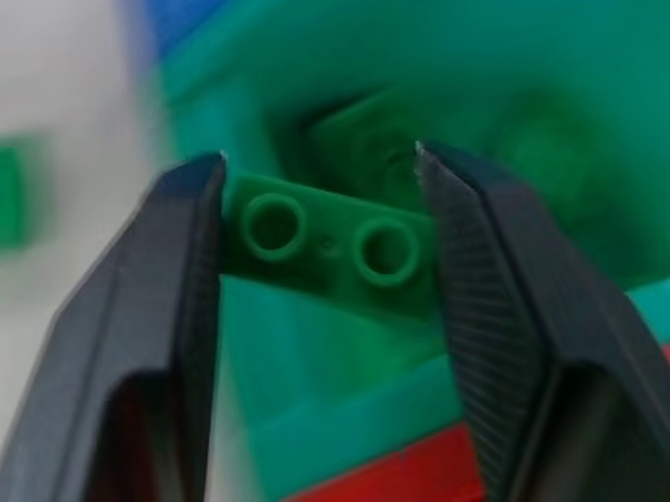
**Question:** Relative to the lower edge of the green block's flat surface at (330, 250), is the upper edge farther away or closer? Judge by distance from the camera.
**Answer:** Closer.

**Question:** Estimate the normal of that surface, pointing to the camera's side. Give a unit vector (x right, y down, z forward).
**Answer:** (-0.02, 0.18, -0.98)

